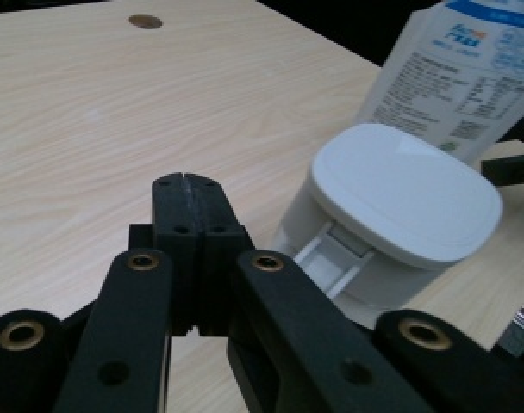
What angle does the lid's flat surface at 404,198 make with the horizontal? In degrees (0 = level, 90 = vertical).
0°
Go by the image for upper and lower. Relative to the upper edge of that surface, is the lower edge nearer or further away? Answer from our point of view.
nearer
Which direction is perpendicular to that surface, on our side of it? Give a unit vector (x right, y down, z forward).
(0.33, -0.66, -0.68)
